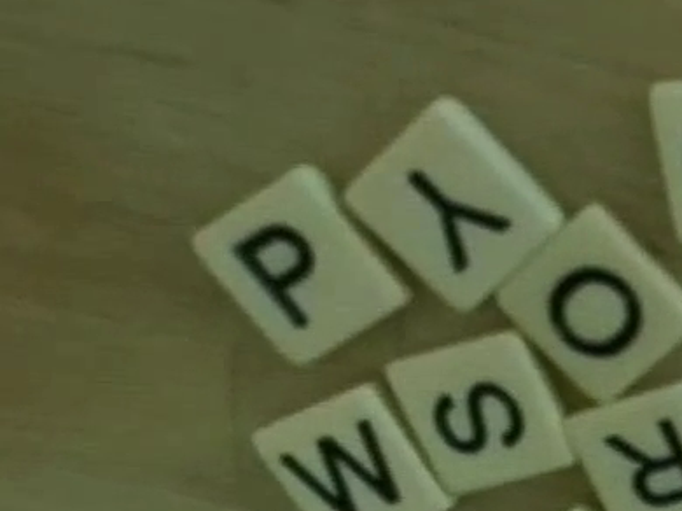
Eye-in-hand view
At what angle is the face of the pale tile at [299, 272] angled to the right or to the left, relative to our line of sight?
30° left.
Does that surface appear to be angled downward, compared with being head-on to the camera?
Yes.
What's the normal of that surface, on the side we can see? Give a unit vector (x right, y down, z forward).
[-0.47, 0.22, -0.85]
